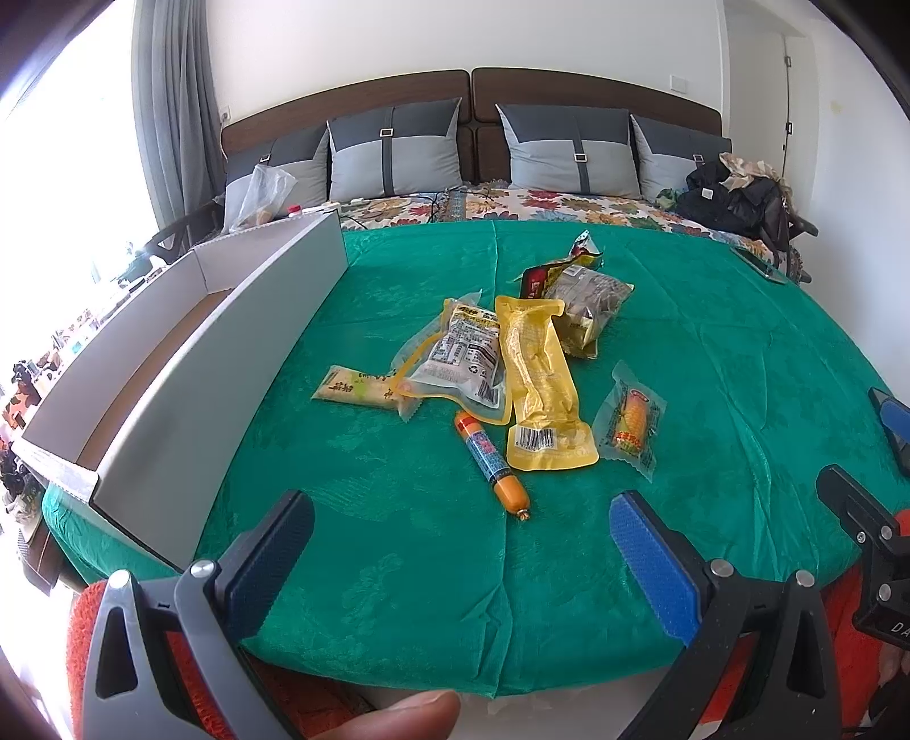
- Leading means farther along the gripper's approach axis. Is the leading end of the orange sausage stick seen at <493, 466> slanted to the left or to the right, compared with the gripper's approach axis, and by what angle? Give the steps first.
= Ends: upper <459, 412>; lower <527, 519>
Axis, lower to upper (right, down, forward): x=-0.40, y=-0.57, z=0.72
Fingers: x=0.00, y=-0.20, z=0.98
Result: Left by 26°
